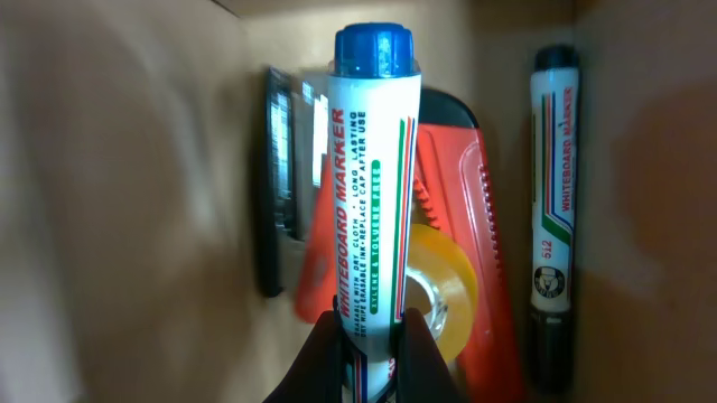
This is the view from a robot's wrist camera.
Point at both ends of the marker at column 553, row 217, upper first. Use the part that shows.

column 554, row 46 and column 550, row 392

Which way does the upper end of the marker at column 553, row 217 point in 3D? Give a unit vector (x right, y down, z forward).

(-0.10, -0.97, -0.21)

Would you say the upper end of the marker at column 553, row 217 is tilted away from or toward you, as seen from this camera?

Toward

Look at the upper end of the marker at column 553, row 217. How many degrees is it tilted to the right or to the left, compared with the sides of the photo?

1 degree right

